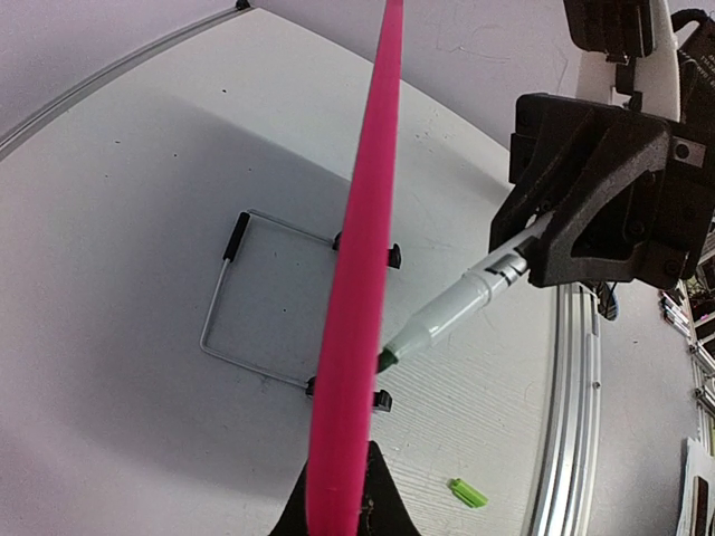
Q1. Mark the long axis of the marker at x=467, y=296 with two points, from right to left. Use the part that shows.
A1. x=552, y=216 and x=378, y=371

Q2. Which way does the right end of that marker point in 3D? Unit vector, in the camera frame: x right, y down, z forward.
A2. x=0.76, y=-0.50, z=0.42

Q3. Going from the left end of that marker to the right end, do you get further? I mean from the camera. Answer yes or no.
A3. Yes

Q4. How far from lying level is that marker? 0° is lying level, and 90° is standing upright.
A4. 12°

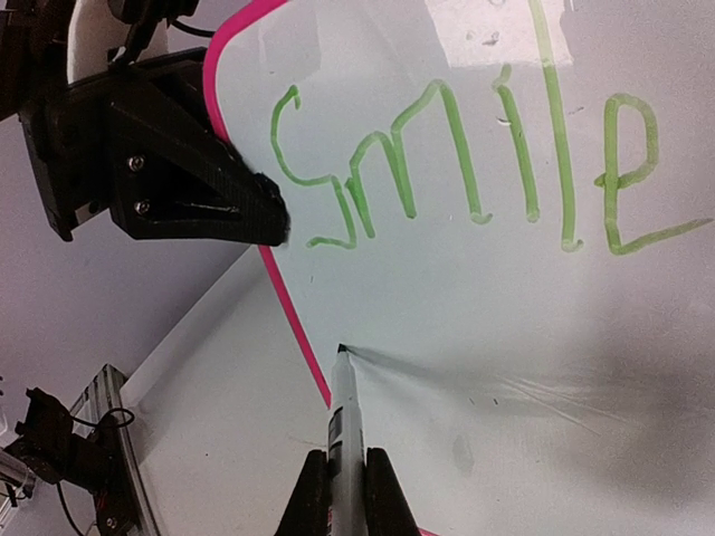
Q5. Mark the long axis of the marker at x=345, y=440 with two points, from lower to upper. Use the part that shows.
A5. x=349, y=535 and x=342, y=344

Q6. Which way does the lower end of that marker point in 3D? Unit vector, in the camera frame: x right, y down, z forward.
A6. x=0.05, y=0.27, z=-0.96

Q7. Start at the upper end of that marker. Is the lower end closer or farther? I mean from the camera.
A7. Closer

